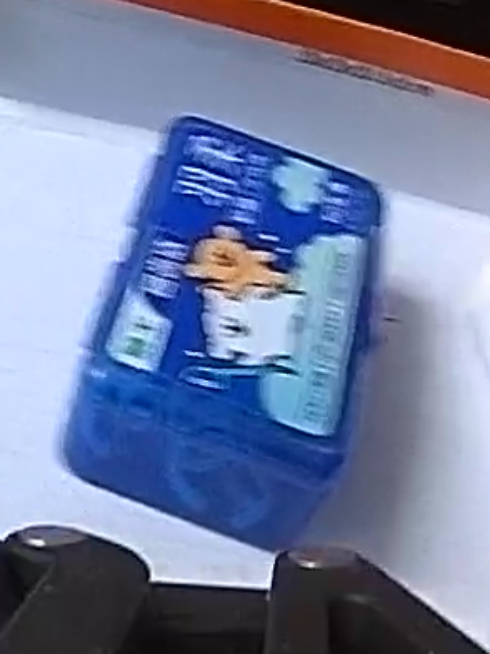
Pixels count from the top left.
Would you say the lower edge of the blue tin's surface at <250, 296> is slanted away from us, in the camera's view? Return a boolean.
false
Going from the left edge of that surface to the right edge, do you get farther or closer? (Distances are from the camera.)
farther
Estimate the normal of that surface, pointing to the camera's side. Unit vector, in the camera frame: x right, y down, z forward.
[0.30, -0.63, -0.72]
